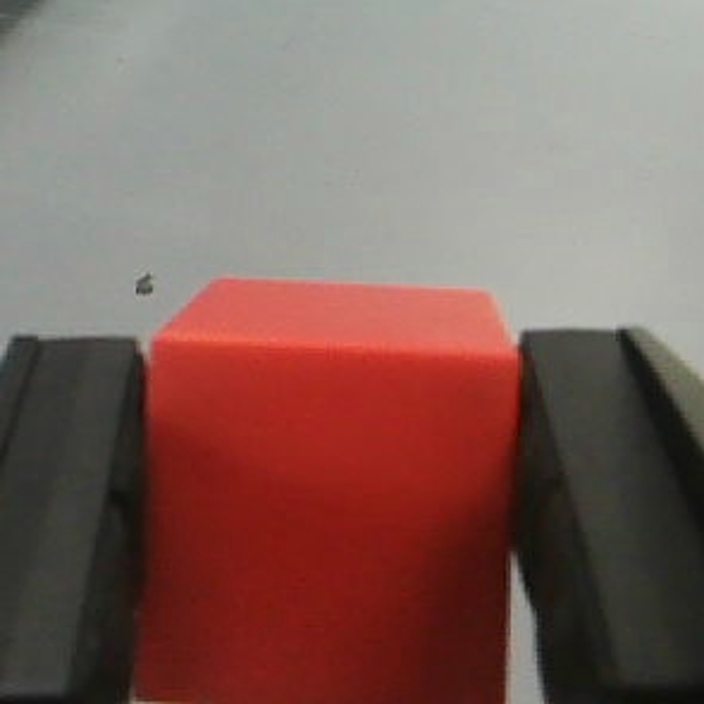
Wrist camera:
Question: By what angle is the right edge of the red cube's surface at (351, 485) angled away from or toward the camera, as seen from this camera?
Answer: 1° away

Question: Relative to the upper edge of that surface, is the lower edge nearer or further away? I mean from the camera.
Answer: further away

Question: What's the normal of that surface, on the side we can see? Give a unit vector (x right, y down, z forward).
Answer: (0.02, 0.40, -0.92)

